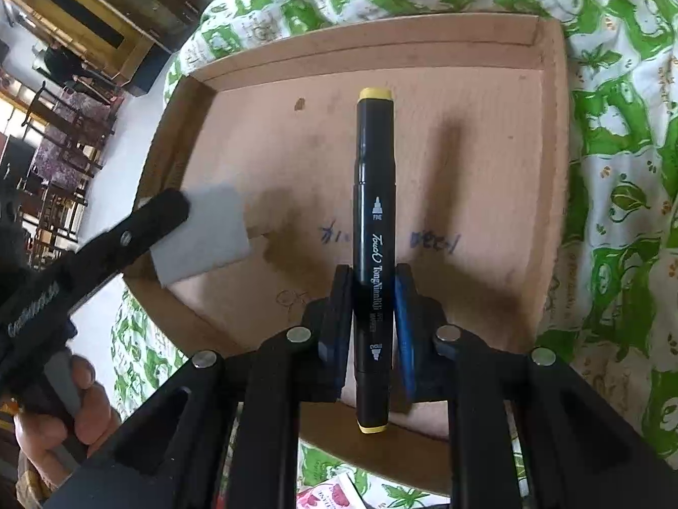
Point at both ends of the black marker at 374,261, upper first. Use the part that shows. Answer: 378,88 and 370,433
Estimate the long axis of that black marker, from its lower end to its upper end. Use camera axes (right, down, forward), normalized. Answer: (0.02, -0.99, -0.13)
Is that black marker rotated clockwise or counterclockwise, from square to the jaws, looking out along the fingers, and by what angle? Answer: clockwise by 1°
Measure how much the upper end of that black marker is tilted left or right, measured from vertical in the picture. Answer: right by 1°
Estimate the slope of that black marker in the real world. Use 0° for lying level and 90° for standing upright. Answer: 13°
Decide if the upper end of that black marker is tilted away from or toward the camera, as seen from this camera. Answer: toward
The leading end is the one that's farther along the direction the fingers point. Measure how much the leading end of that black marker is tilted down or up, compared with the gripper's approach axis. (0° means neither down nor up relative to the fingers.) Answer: up by 71°
